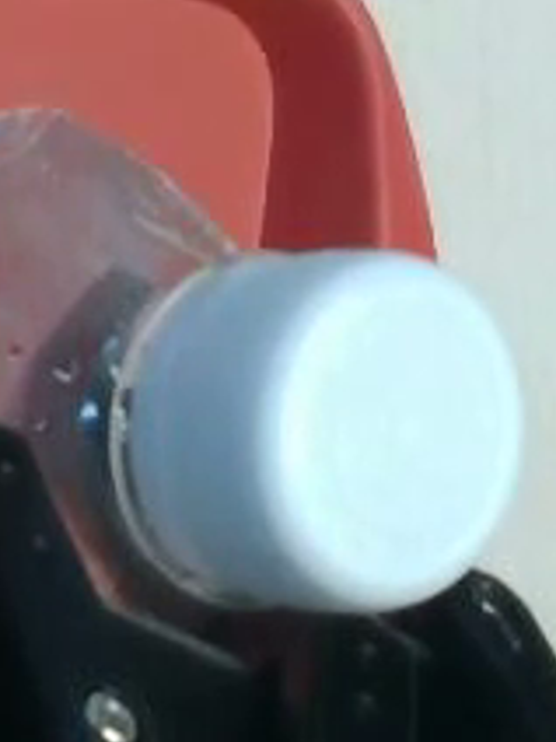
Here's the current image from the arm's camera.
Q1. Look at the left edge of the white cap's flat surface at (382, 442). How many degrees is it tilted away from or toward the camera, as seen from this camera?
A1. 36° toward

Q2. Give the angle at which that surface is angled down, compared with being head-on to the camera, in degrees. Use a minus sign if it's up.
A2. -3

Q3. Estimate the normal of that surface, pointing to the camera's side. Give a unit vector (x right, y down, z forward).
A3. [0.55, -0.07, -0.83]

